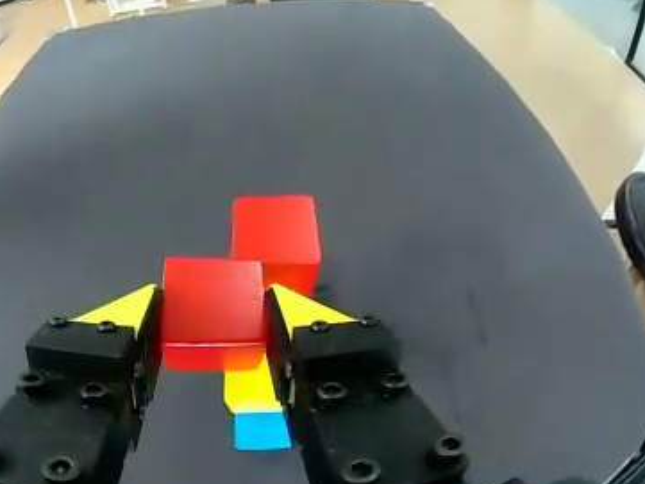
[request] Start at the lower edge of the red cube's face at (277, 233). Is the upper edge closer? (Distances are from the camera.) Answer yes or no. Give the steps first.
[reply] Normal (right, down, forward): (0.10, -0.54, -0.84)
Result: No
